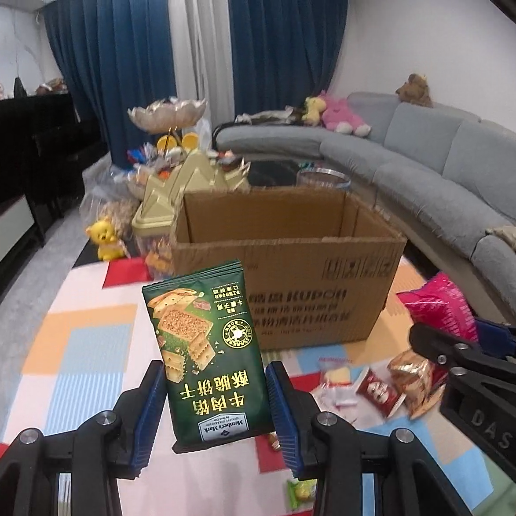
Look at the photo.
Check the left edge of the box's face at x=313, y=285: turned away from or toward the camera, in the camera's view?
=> Toward the camera.
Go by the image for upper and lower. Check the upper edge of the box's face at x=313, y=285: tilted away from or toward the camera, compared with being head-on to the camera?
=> Toward the camera.
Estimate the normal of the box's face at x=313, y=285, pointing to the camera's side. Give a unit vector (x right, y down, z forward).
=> x=0.14, y=0.56, z=-0.82
